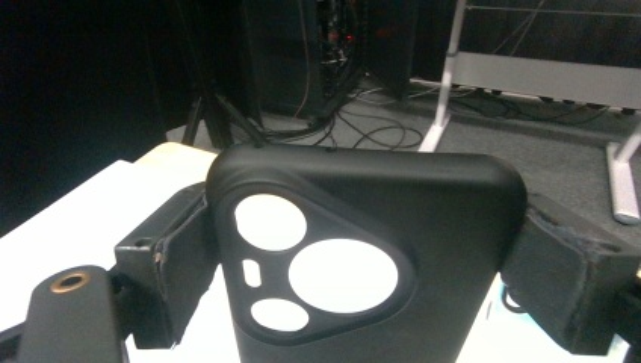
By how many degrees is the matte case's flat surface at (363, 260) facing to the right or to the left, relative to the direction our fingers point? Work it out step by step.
Normal (right, down, forward): (-0.07, 0.42, -0.91)
Fingers: (-0.01, -0.31, 0.95)
Result: Left by 4°.
